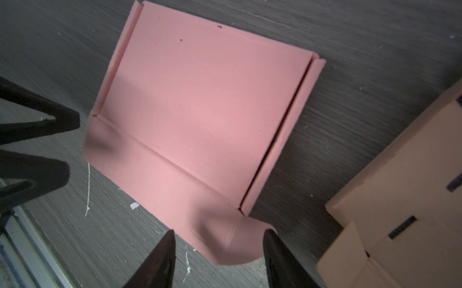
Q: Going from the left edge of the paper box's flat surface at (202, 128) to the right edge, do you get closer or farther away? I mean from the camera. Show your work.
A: Normal (right, down, forward): [-0.22, -0.08, -0.97]
Result: Closer
